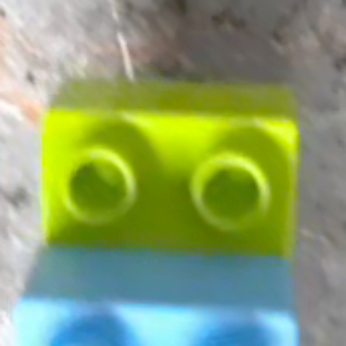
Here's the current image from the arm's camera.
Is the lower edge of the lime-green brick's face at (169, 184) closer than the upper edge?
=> nope
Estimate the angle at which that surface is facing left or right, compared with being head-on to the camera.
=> left by 2 deg
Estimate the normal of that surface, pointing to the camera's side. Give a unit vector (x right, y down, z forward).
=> (-0.03, 0.20, -0.98)
